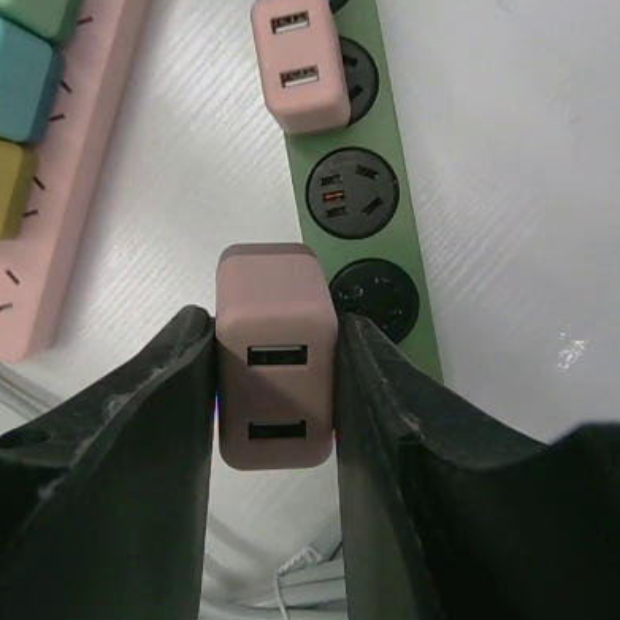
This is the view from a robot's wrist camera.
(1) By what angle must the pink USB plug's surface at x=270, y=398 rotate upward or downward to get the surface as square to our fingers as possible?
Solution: Turn it 32° down.
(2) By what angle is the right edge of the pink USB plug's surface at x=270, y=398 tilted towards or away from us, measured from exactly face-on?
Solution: 2° away.
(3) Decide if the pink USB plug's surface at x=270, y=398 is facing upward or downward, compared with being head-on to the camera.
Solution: Down.
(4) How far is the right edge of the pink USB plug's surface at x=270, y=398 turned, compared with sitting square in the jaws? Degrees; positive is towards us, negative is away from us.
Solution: -3
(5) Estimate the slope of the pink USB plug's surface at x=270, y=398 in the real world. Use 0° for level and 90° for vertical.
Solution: 18°.
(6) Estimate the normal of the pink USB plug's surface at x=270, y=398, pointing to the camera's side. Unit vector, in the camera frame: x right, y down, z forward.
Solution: [0.09, 0.40, -0.91]
